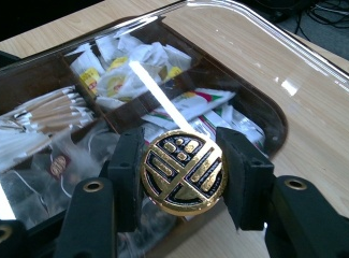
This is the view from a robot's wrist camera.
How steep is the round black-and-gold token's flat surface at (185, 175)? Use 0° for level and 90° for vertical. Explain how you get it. Normal (right, down, forward): x=-0.03, y=-0.50, z=-0.86
Up: x=-0.02, y=-0.58, z=-0.81
Result: 5°
